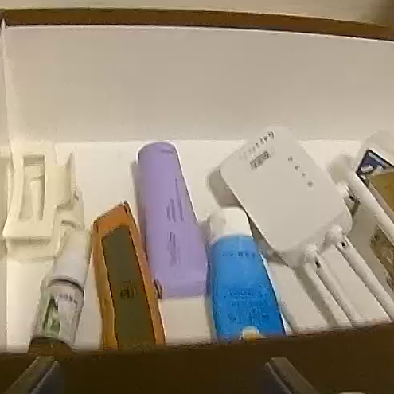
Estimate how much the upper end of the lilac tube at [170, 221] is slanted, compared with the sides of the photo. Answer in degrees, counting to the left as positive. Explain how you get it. Ends: upper [151, 143]; lower [188, 298]
Result: 13
